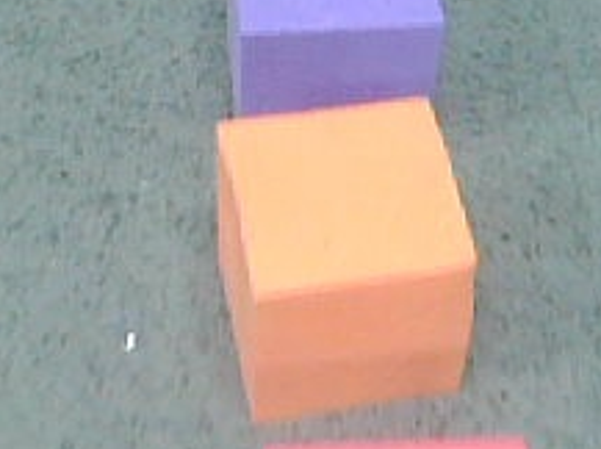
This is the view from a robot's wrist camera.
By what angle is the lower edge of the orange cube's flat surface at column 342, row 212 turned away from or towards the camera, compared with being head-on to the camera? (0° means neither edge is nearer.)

40 degrees towards the camera.

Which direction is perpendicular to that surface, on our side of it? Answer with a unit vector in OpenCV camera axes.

(0.02, -0.63, -0.78)

